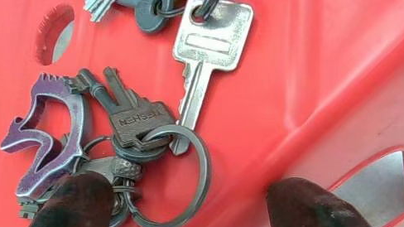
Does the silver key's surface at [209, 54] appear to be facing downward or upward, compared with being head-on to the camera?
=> Upward
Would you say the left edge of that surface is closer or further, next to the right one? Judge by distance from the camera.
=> Further
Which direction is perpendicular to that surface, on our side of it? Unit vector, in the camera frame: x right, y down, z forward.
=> (-0.25, -0.25, -0.93)
